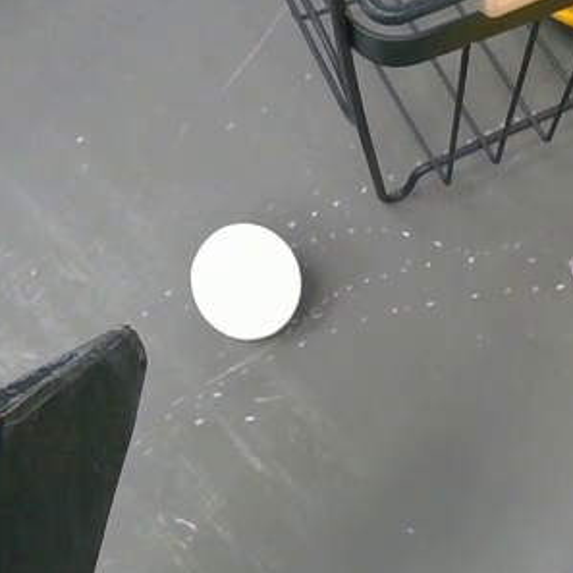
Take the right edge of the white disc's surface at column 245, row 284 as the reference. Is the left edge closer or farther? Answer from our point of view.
Farther.
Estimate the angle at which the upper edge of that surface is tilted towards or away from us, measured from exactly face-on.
4° towards.
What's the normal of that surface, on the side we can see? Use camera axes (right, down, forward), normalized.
(-0.31, 0.07, -0.95)
